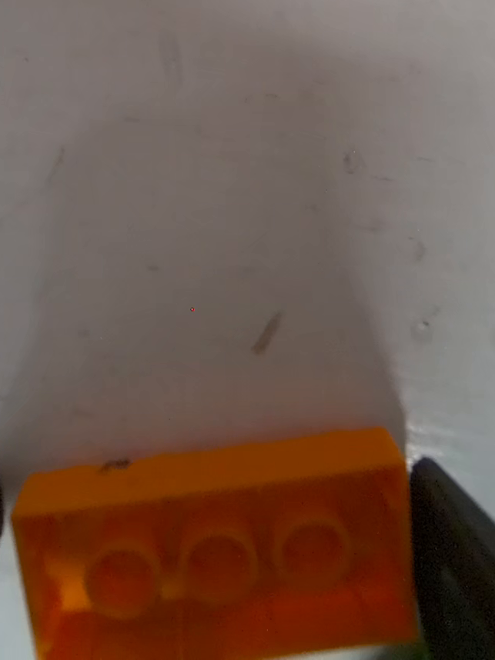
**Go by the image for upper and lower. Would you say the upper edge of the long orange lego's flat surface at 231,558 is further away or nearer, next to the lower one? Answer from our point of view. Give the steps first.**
Normal (right, down, forward): x=0.12, y=0.30, z=-0.95
Result: nearer

